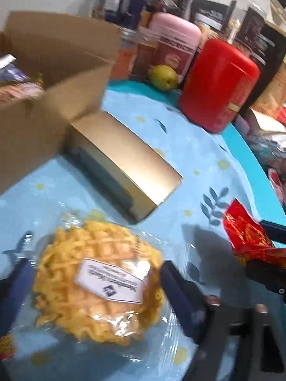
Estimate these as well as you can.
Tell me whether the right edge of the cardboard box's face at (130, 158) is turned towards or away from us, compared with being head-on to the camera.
away from us

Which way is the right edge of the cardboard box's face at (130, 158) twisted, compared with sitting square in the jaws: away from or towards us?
away from us

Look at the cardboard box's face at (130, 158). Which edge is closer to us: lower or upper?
the lower edge

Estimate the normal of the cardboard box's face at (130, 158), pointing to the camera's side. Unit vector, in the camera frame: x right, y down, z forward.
(0.38, -0.49, -0.79)

